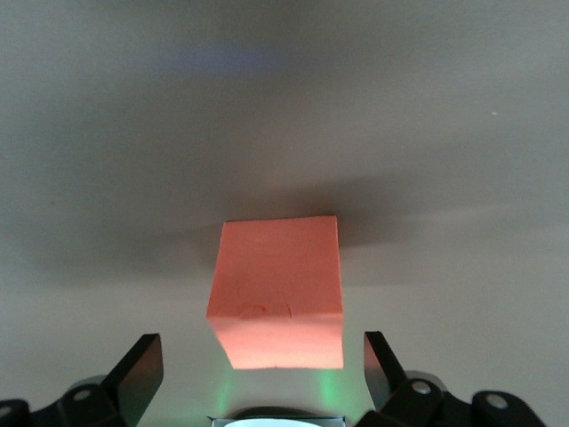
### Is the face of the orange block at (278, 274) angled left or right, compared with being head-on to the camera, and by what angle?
left by 9 degrees

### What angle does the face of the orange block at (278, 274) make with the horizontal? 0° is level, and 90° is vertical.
89 degrees

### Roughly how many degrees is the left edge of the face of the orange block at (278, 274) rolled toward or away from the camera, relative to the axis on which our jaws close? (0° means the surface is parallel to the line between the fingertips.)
away from the camera by 6 degrees

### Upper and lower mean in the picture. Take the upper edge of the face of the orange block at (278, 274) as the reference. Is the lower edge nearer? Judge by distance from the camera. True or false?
true

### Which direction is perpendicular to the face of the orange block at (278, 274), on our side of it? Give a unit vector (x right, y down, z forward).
x=-0.11, y=-0.70, z=-0.71

